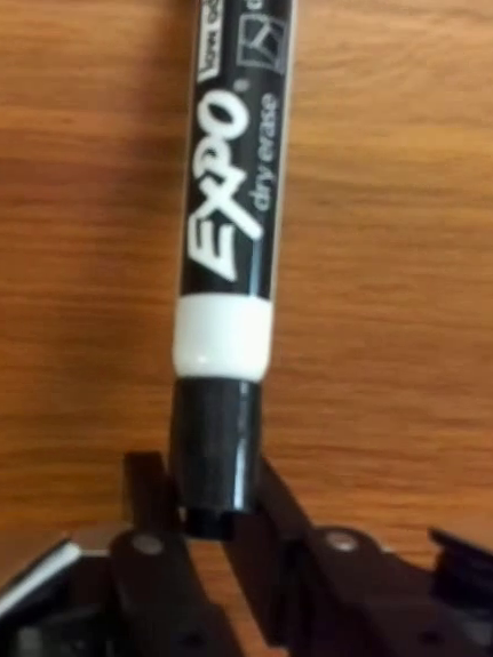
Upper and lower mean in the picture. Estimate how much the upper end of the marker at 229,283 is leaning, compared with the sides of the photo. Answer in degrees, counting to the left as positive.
-5

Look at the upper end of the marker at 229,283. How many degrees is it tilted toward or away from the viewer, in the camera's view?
Away by 6 deg

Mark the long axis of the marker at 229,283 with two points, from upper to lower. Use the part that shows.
256,0 and 205,537

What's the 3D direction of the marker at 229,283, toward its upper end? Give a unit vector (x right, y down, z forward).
x=0.08, y=-1.00, z=0.04

